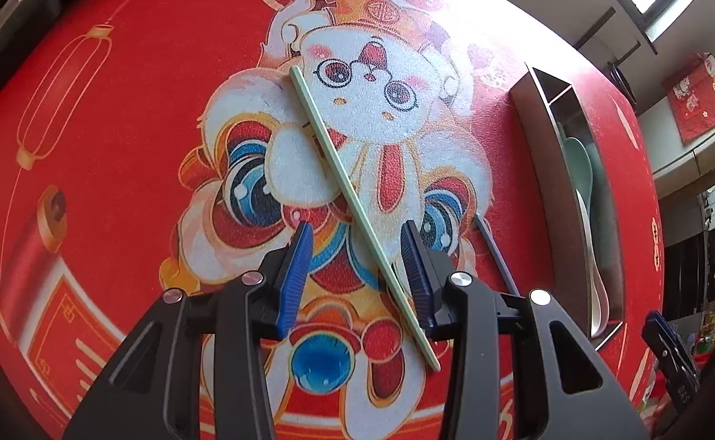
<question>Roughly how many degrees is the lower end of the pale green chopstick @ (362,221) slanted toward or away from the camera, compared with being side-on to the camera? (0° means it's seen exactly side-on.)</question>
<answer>toward the camera by 5 degrees</answer>
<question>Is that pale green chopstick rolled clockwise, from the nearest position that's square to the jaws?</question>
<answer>nope</answer>
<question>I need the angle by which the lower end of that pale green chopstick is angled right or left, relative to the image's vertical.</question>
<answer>right by 26 degrees</answer>
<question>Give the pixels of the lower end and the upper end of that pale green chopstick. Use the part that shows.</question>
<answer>(437,370) and (292,67)</answer>
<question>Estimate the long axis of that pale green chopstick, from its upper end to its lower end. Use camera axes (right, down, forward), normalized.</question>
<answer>[0.42, 0.90, -0.07]</answer>
